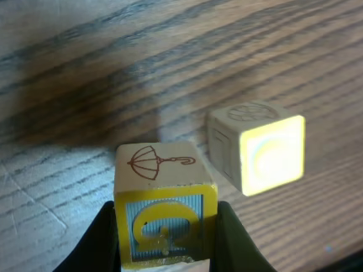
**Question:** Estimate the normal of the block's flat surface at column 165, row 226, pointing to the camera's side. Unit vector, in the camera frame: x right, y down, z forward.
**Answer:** [0.21, 0.27, -0.94]

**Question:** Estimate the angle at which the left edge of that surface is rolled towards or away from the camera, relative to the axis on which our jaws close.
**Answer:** towards the camera by 8 deg

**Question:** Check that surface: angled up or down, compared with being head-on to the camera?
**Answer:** down

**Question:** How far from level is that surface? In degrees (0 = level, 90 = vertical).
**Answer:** 10 deg

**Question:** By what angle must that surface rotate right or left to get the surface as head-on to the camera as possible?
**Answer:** turn it left by 11 deg

